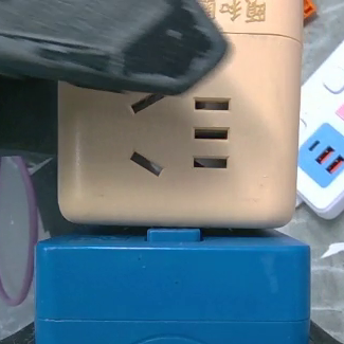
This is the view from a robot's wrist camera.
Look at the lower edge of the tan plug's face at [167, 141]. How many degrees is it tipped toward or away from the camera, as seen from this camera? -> 9° toward the camera
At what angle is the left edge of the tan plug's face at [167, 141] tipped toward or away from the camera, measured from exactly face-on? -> 4° away from the camera
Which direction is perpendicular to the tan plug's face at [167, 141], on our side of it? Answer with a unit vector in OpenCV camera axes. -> x=-0.06, y=-0.10, z=-0.99
